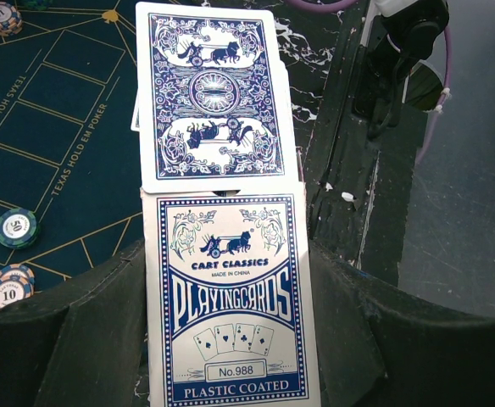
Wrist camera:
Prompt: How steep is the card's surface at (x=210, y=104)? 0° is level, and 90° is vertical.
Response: 3°

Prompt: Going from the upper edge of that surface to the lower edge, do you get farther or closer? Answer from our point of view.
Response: Closer

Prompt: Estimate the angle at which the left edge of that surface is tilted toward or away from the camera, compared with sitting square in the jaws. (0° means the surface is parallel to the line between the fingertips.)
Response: 10° toward the camera

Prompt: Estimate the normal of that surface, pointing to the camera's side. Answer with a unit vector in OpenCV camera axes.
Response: [0.22, -0.25, -0.94]

